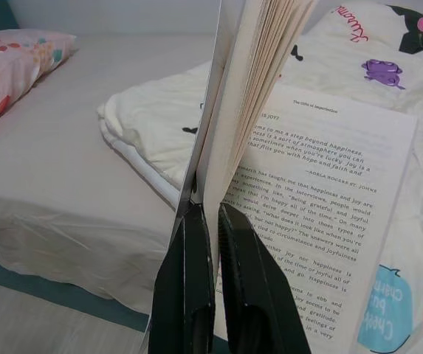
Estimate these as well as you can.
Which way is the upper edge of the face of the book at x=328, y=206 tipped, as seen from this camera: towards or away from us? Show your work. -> Normal (right, down, forward): x=0.05, y=-0.30, z=-0.95
Result: away
